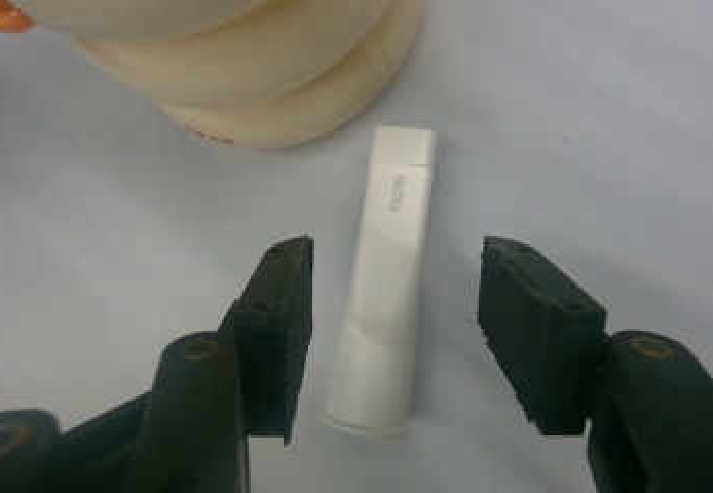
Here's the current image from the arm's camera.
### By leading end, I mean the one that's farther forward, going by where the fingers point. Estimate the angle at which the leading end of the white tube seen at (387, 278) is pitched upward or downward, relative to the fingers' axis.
Upward by 65 degrees

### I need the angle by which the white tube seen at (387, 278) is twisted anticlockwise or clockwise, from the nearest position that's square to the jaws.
Clockwise by 9 degrees

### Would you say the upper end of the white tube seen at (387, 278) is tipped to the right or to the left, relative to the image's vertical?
To the right

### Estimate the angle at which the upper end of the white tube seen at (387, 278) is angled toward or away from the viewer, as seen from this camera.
Away from the viewer by 4 degrees

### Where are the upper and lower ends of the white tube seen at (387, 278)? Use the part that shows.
(409, 128) and (363, 435)

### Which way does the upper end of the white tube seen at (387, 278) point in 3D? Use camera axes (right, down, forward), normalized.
[0.15, -0.98, 0.13]

